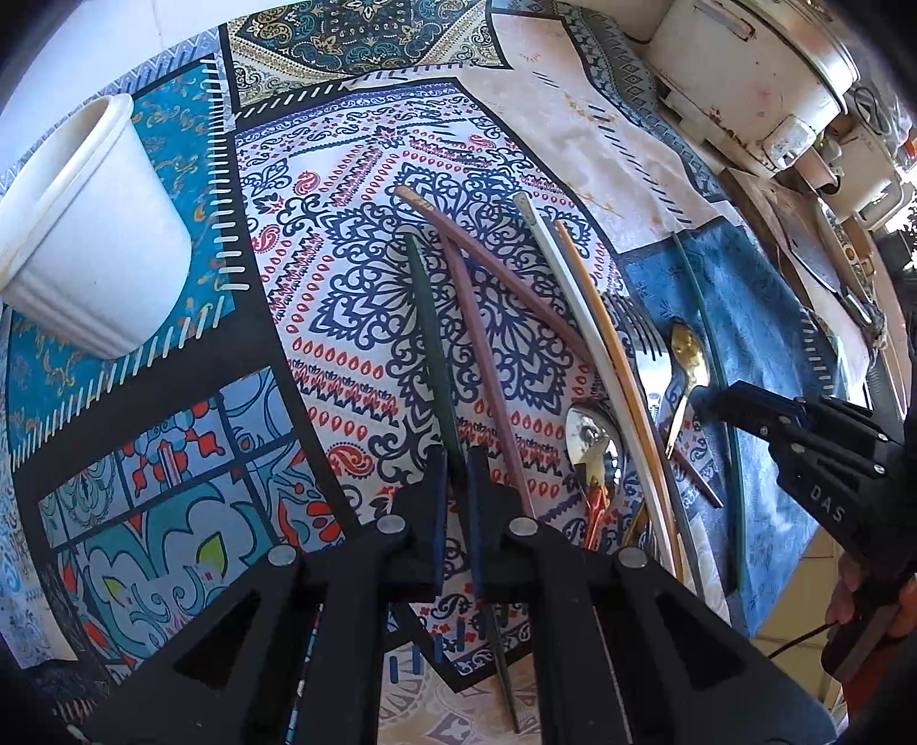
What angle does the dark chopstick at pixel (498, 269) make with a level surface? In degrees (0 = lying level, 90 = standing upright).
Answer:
3°
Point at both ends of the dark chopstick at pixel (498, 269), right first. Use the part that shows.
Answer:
(593, 359) and (396, 186)
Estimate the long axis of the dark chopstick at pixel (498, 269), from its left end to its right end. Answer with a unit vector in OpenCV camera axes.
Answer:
x=0.74, y=0.68, z=0.00
